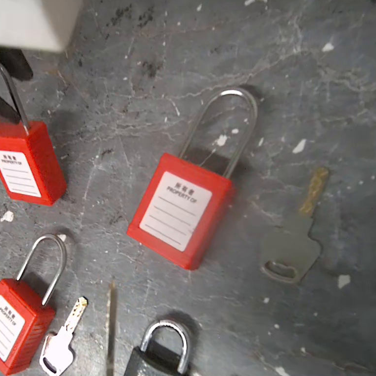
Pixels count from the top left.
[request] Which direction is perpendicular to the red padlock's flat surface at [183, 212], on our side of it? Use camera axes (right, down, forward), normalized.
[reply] [-0.25, -0.24, -0.94]
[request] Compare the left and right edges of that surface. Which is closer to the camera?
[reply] The right edge
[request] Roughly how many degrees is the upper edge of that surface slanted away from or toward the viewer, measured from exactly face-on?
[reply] 11 degrees away from the viewer
